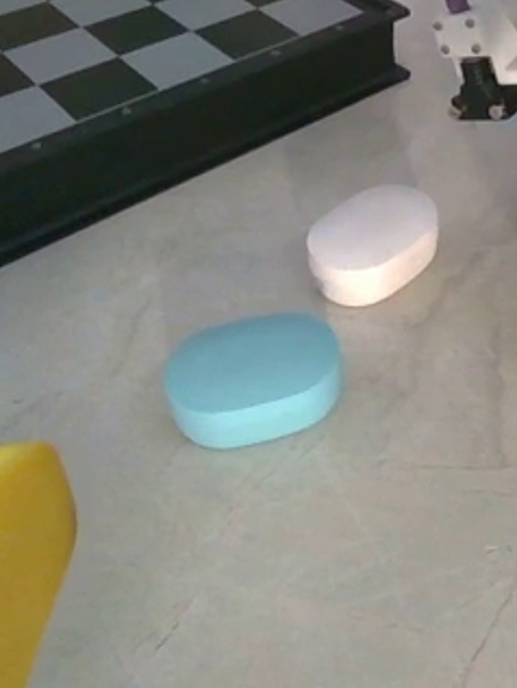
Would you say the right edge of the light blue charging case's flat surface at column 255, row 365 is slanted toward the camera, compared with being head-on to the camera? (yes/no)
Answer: Yes
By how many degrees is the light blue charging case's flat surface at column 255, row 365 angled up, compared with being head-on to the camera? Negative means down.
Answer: 39
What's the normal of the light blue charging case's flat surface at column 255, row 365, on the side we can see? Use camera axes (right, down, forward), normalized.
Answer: (-0.12, -0.64, -0.76)
